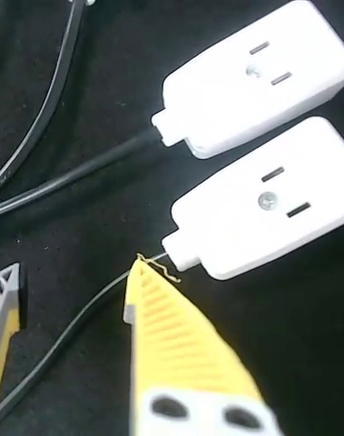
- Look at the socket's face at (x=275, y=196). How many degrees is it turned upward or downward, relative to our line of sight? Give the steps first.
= Normal (right, down, forward): (-0.03, -0.12, -0.99)
Result: 10° upward.
